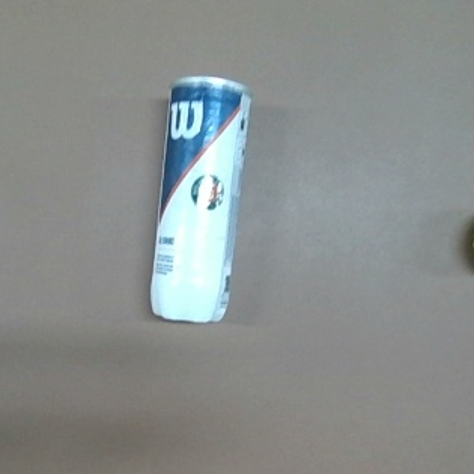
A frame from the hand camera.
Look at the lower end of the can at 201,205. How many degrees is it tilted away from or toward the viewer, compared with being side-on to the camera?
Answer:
Toward by 3°
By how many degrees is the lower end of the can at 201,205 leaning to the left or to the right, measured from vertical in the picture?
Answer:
Left by 6°
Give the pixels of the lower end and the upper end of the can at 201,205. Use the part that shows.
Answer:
189,322 and 215,77
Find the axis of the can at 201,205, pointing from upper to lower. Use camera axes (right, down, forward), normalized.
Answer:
x=-0.12, y=0.99, z=-0.01
